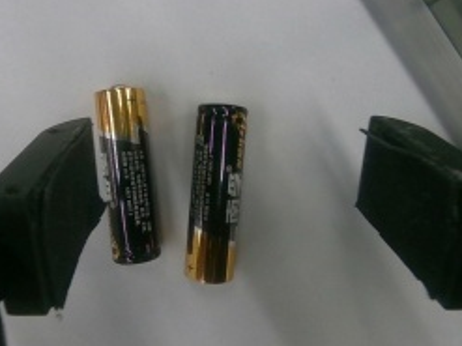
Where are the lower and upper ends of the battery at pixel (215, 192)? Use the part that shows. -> (208, 283) and (220, 104)
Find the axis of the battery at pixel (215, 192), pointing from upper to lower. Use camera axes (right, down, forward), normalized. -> (-0.07, 0.99, 0.12)
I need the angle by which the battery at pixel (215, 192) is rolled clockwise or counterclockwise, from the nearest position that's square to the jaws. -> CW by 3°.
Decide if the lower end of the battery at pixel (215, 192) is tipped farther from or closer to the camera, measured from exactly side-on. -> Farther.
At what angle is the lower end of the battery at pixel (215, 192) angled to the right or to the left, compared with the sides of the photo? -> Left by 4°.
